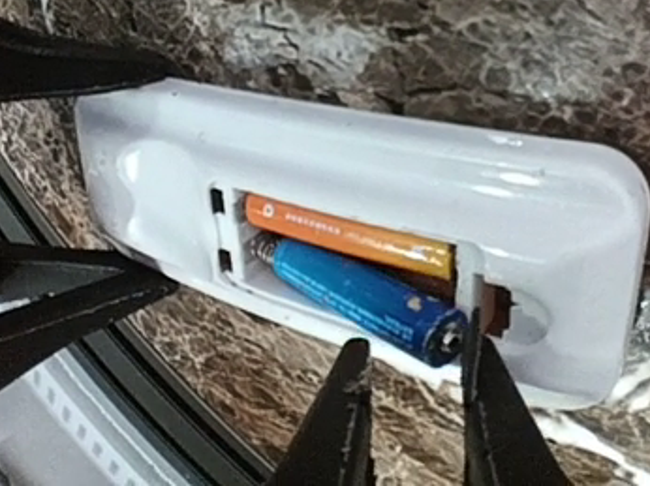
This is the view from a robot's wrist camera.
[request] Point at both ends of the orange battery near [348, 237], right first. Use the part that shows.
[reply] [454, 264] and [243, 206]
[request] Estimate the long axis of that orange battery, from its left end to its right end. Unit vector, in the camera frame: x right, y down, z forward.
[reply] [0.83, 0.24, -0.50]
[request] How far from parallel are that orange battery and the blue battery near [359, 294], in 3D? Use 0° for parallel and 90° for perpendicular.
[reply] 11°.
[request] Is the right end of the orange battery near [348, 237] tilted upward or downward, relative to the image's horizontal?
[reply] Downward.
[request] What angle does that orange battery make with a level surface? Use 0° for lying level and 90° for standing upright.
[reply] 0°.
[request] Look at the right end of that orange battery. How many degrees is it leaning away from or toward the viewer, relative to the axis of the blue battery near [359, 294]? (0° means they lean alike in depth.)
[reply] Away from the viewer by 7°.
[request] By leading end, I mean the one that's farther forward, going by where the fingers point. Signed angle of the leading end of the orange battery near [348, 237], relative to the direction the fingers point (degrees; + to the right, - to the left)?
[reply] -65
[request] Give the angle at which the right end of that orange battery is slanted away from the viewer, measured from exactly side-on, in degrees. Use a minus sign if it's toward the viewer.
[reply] -29
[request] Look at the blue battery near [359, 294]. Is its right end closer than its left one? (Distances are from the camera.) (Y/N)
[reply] Y
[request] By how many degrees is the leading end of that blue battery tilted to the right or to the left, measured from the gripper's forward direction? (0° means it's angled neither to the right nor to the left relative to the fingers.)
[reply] To the left by 54°.
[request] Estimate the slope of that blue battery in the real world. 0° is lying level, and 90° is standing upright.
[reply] 10°.
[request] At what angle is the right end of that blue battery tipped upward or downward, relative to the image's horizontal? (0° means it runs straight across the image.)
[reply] Downward by 27°.
